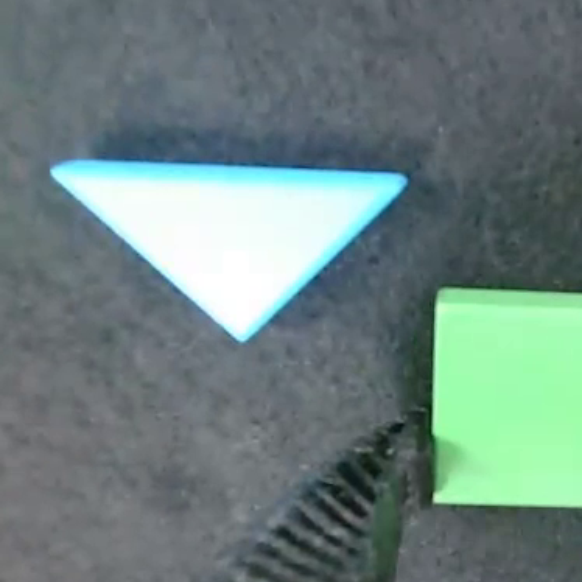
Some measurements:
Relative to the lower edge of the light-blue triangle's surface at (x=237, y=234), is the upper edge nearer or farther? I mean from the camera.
Nearer
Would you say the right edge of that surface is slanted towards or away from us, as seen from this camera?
Towards
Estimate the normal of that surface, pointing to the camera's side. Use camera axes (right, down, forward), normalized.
x=-0.24, y=0.28, z=-0.93
